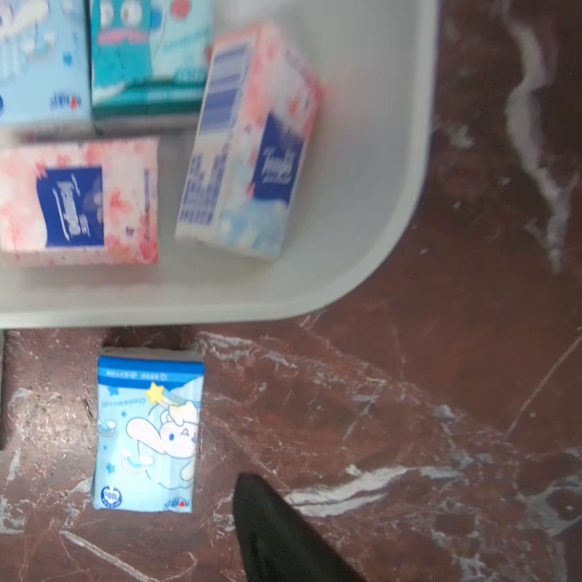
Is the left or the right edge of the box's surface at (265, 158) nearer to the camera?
Left.

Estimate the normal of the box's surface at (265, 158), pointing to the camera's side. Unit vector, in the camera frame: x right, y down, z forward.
[0.89, 0.22, -0.41]

